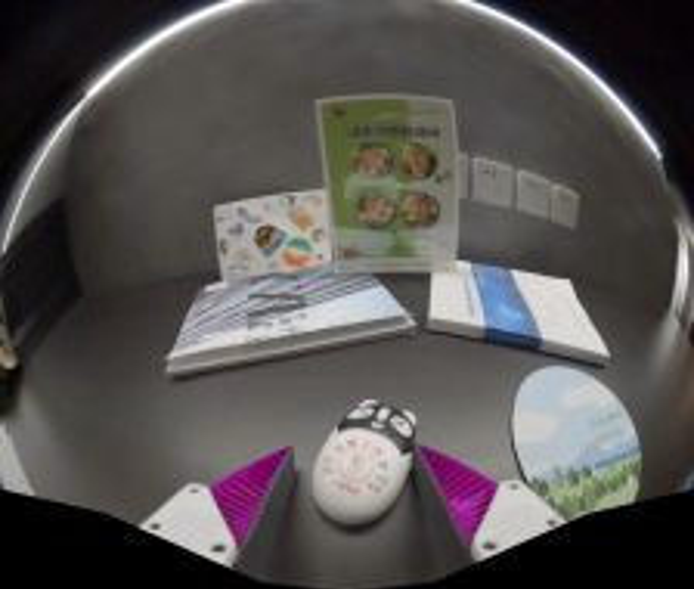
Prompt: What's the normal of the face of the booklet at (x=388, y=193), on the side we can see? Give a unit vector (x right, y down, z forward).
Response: (-0.07, 0.44, -0.89)

